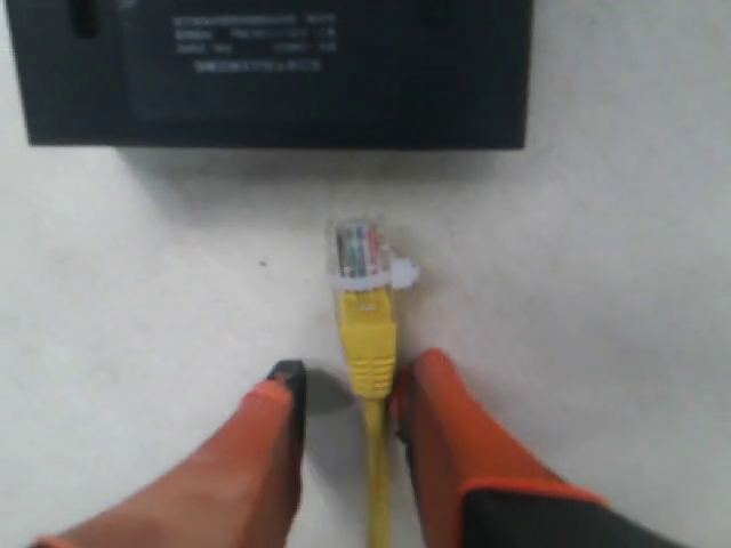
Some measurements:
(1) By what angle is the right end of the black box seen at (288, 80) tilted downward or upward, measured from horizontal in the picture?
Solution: Downward by 1 degree
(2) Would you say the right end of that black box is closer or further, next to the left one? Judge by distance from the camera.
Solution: Closer
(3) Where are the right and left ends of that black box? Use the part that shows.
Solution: (529, 84) and (16, 74)
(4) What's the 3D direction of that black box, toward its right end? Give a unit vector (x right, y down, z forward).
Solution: [0.99, 0.05, -0.09]
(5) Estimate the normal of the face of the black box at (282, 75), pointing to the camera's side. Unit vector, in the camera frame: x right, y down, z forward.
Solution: [-0.10, 0.34, -0.93]
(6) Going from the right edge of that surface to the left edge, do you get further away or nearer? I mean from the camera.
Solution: Further away
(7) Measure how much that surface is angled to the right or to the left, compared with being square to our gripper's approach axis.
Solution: To the left by 7 degrees
